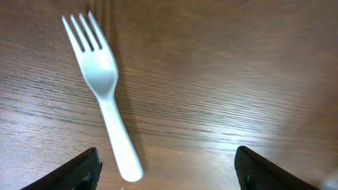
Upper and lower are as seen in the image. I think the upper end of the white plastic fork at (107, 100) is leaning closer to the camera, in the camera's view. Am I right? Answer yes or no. yes
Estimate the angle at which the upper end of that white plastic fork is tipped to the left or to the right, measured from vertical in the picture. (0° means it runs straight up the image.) left by 18 deg
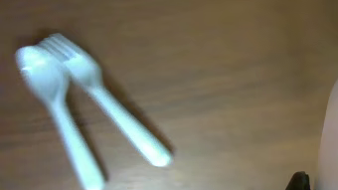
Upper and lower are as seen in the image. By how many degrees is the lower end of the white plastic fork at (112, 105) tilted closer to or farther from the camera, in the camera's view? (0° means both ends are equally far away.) farther by 2 deg
